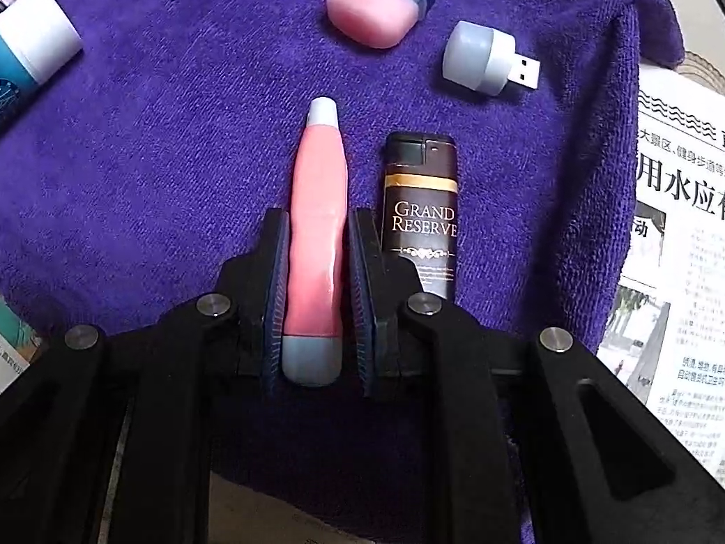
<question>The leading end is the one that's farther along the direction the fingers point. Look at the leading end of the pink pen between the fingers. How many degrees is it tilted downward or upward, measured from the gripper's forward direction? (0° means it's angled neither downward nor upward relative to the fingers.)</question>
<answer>up by 45 deg</answer>
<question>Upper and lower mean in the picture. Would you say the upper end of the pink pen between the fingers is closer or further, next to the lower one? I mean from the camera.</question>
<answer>further</answer>
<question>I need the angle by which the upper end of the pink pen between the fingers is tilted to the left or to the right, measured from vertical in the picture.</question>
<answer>right by 3 deg</answer>
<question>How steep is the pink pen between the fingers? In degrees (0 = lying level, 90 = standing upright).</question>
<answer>1 deg</answer>
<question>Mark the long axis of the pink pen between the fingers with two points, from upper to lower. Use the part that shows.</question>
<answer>324,97 and 308,386</answer>
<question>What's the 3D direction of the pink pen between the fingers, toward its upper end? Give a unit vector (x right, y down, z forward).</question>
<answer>(0.02, -0.99, 0.17)</answer>
